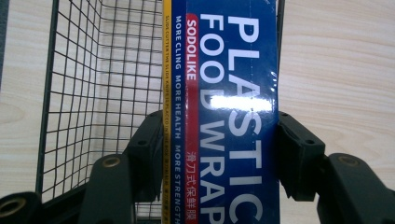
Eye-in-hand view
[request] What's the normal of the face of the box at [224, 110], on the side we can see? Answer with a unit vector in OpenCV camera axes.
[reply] (0.11, -0.09, -0.99)
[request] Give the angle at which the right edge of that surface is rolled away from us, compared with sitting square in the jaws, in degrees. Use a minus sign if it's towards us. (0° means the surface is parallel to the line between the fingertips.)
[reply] 6
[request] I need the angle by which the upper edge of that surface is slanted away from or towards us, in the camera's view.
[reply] 6 degrees away from us
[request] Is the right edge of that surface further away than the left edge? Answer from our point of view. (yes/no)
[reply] yes
